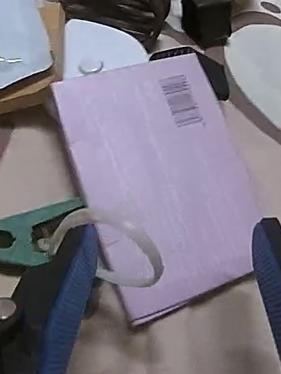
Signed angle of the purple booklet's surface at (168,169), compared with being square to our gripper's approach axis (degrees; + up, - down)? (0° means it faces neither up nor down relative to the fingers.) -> 38
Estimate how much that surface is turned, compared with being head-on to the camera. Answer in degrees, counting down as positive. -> -16
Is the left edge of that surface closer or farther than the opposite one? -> Closer.
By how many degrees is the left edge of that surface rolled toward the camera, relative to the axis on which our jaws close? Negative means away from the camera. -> 15
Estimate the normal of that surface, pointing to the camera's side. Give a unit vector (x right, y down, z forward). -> [0.21, -0.23, -0.95]
